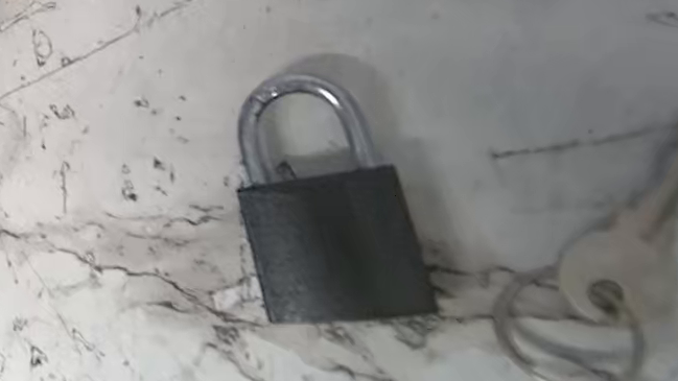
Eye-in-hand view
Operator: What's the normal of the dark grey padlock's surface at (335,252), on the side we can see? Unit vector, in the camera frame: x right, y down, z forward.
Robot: x=-0.13, y=-0.01, z=-0.99
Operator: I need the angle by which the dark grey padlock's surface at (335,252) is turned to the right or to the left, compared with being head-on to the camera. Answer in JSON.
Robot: {"direction": "left", "degrees": 8}
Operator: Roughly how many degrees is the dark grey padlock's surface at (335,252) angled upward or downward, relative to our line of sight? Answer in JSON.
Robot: {"direction": "down", "degrees": 3}
